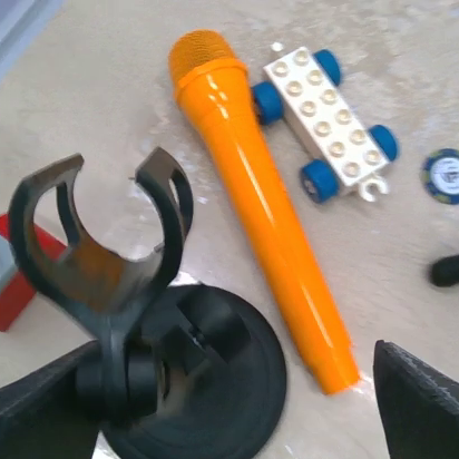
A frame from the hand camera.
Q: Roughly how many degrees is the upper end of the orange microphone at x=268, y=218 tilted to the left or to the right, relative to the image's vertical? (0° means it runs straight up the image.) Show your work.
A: Ends: upper x=187, y=34; lower x=344, y=389
Result: To the left by 24 degrees.
